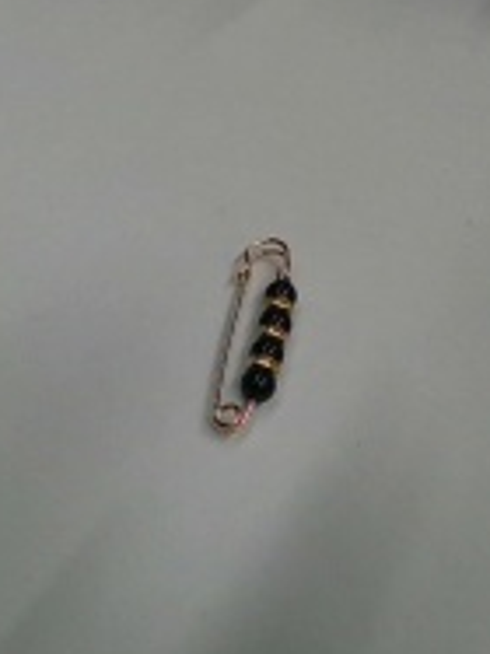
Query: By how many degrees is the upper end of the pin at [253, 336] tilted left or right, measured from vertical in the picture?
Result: Right by 11 deg
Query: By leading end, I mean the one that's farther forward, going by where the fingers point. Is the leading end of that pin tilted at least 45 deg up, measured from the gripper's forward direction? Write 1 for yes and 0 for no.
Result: 0
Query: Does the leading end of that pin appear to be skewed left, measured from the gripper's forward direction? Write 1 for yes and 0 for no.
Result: 0
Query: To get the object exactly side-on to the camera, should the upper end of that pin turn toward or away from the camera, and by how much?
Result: Turn it toward the camera by 40 deg
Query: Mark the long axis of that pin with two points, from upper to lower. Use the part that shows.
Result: [273, 237] and [233, 434]
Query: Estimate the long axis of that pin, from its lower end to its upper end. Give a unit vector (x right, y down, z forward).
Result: (0.16, -0.75, 0.64)
